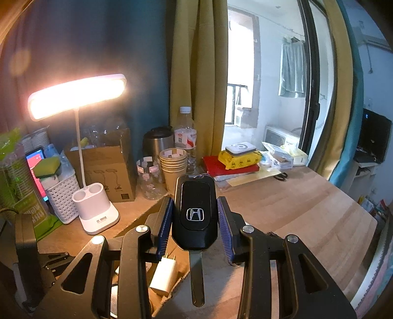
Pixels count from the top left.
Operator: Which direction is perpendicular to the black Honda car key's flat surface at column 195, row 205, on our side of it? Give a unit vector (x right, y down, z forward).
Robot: (0.11, -0.66, -0.75)
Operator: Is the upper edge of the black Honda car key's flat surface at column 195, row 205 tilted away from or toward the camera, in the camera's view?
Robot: away
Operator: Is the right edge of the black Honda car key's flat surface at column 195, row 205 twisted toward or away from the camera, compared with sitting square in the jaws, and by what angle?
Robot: away by 5 deg
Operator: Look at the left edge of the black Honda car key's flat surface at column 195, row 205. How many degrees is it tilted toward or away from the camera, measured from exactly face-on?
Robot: toward by 7 deg
